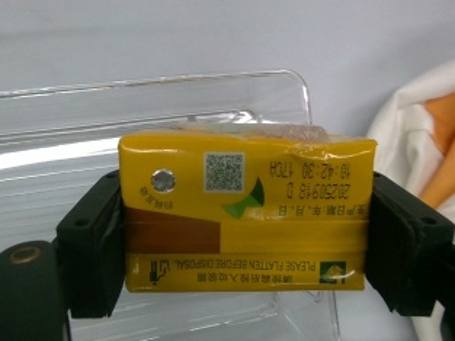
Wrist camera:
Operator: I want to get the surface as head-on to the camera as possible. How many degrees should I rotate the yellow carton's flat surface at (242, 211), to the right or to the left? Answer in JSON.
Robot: {"turn": "left", "degrees": 6}
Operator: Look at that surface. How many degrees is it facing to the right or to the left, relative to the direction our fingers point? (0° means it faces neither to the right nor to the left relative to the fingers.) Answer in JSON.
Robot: {"direction": "none", "degrees": 0}
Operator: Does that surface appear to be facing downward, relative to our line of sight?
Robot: Yes.
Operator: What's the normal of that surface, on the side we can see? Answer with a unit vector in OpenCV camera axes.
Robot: (0.05, 0.20, -0.98)
